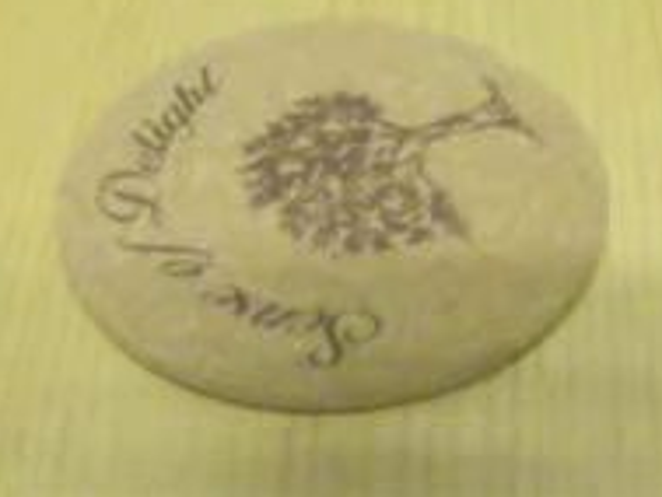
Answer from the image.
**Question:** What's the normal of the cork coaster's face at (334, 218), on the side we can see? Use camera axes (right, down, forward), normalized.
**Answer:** x=-0.02, y=-0.60, z=-0.80

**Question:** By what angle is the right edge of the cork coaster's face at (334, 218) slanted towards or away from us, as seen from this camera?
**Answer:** 1° towards

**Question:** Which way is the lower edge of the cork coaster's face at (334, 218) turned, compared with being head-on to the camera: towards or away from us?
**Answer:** towards

